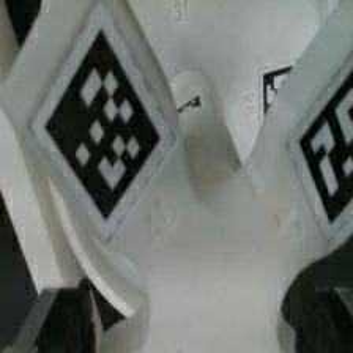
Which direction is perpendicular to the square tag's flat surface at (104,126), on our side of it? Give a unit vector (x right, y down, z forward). (0.05, 0.37, -0.93)
